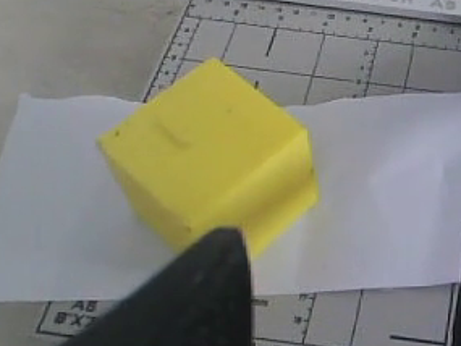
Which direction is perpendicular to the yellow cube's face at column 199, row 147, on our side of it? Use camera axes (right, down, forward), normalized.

(-0.17, -0.52, -0.84)

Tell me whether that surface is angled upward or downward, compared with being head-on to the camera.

Up.

